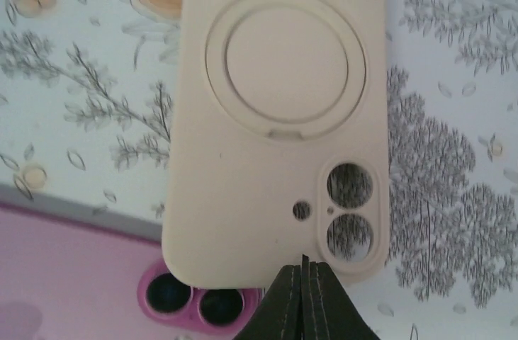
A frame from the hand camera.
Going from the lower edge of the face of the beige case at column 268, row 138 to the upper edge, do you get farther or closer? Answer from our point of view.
Farther

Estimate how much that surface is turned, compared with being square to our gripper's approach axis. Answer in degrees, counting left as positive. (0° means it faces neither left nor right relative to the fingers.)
-17

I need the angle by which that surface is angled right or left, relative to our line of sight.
Right by 6°

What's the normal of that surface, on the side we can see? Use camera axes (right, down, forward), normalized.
(0.07, -0.13, -0.99)

